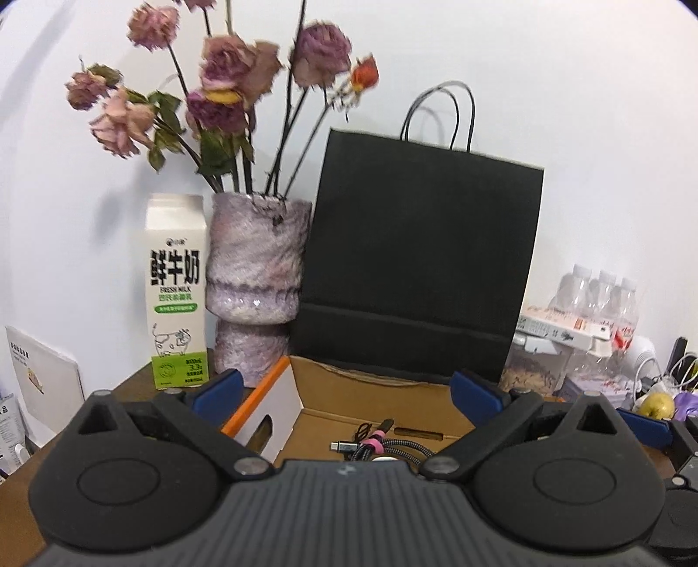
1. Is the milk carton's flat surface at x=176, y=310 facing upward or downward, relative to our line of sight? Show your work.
Normal (right, down, forward): (0.55, 0.24, -0.80)
Result: Down.
